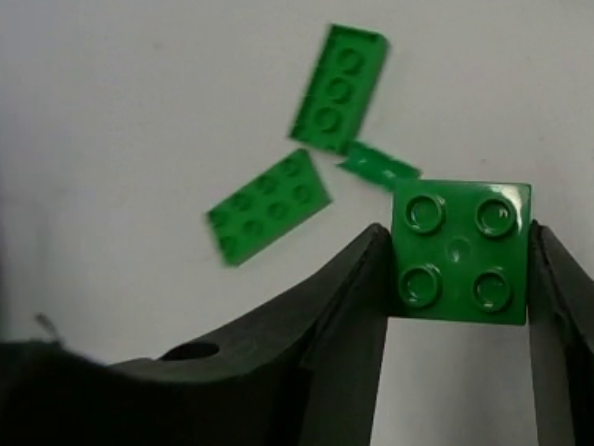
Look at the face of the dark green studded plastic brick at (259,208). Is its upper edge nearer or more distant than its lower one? more distant
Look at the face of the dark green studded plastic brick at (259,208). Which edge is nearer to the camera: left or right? the right edge
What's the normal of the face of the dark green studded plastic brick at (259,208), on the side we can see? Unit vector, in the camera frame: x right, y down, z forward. [-0.53, -0.10, -0.84]
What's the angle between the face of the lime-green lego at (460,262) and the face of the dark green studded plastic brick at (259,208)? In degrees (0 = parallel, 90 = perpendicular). 12°
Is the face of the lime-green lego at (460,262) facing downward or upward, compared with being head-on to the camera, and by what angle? 4° downward
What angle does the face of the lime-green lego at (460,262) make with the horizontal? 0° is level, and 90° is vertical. 15°
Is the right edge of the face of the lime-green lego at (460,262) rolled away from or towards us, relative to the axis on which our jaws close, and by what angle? 4° towards us
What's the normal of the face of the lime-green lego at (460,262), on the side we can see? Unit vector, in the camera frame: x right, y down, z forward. [-0.37, 0.01, -0.93]
